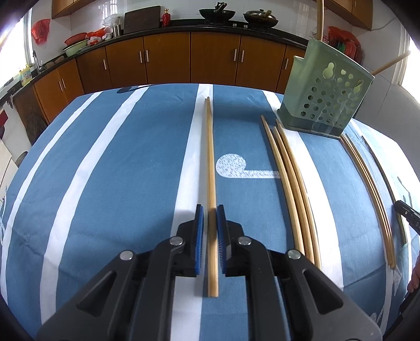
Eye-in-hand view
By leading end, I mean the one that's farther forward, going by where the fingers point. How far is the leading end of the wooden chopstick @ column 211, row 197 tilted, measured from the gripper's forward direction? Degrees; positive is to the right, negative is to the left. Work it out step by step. Ends: upper column 209, row 97; lower column 213, row 297
Axis, lower to upper (right, down, forward): (-0.01, -0.77, 0.64)
Fingers: (-0.01, -0.26, 0.97)
Result: -1
